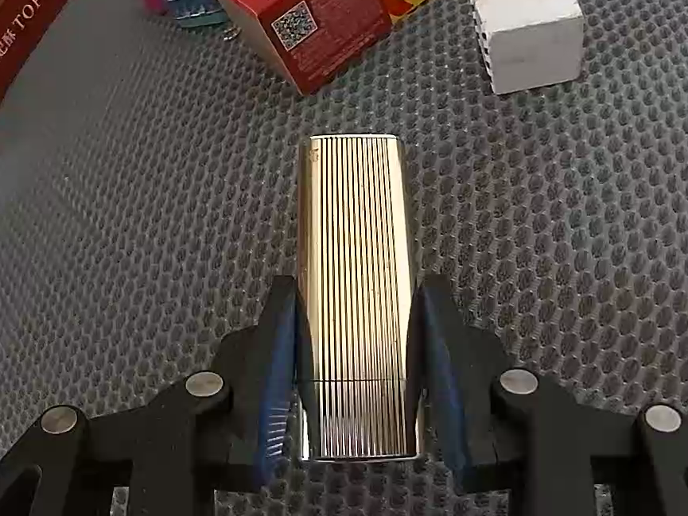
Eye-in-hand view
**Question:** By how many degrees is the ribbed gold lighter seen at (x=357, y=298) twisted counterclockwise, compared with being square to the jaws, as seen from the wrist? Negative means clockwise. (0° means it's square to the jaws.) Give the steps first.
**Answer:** Ends: upper (x=351, y=134); lower (x=363, y=460)
Axis, lower to upper (right, down, forward): (-0.02, -0.96, 0.29)
Fingers: (0.03, -0.44, 0.90)
Result: 3

